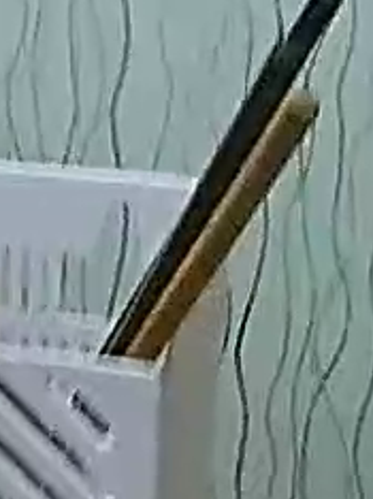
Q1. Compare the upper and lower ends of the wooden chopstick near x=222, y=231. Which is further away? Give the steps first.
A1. Ends: upper x=308, y=97; lower x=135, y=365
Axis, lower to upper (right, down, forward): x=0.41, y=-0.65, z=-0.64
Result: Lower

